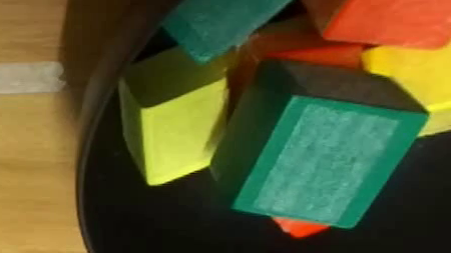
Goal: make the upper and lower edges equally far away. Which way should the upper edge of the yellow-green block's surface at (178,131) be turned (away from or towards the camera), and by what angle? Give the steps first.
Normal (right, down, forward): [0.48, 0.46, -0.75]
Result: Turn it 31° away from the camera
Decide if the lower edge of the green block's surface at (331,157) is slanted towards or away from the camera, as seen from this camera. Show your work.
Normal (right, down, forward): [0.30, 0.49, -0.82]
Result: Away from the camera
